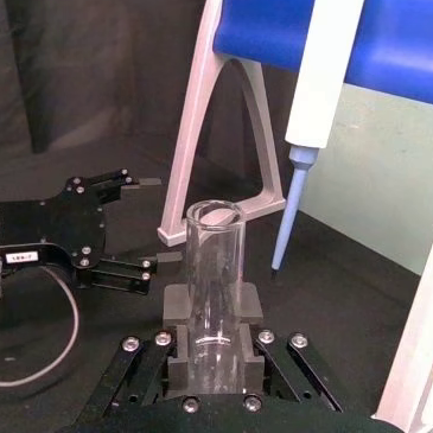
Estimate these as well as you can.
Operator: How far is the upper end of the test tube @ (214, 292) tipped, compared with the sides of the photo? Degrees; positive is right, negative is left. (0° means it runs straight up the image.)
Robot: -1
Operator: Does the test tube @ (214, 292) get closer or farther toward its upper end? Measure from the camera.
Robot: Closer.
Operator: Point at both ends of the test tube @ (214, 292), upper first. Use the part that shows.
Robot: (212, 201) and (215, 393)
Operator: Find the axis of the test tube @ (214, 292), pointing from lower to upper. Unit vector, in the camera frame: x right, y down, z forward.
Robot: [-0.01, -0.94, -0.34]
